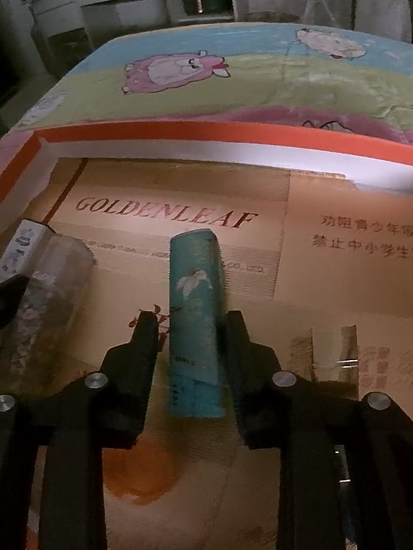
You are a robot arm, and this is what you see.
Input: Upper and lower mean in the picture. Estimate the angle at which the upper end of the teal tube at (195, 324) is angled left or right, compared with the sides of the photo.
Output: 0°
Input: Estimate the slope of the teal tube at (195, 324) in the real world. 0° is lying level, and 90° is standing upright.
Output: 5°
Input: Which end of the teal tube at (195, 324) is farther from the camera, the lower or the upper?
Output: upper
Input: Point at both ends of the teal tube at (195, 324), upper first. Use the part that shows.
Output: (196, 229) and (194, 418)
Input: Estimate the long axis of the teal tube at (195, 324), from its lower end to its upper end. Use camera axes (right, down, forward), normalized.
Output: (-0.01, -0.91, 0.42)
